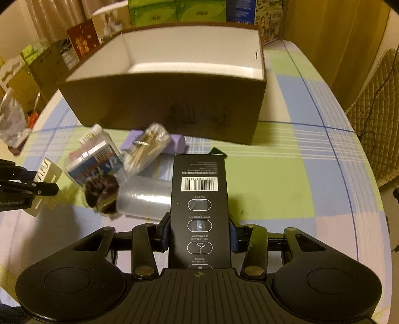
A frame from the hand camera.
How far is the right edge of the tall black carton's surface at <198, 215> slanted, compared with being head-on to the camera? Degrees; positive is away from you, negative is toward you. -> -2
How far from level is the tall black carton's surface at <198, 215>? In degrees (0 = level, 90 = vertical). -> 2°.
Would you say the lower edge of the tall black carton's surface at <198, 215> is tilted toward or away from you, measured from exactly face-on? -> Toward.
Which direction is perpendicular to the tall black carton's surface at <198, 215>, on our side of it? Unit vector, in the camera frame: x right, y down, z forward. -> [-0.03, -0.55, -0.83]
